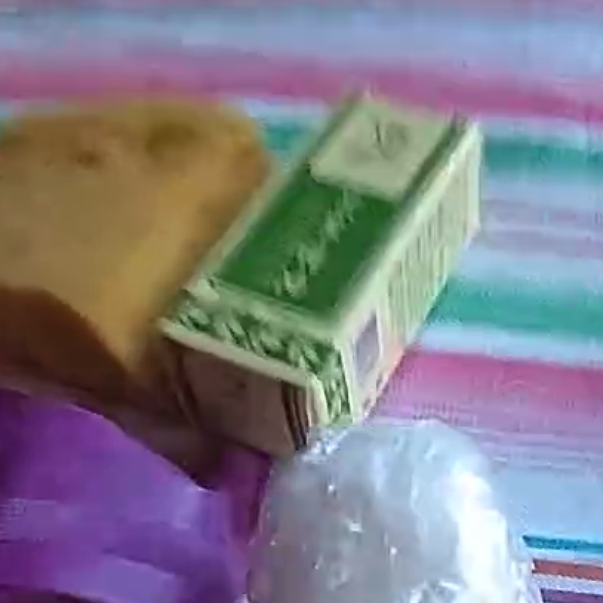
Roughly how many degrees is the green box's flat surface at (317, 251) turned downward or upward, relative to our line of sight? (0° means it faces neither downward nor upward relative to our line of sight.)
41° up

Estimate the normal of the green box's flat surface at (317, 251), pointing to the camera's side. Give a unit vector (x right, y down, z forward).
x=-0.12, y=-0.61, z=-0.78

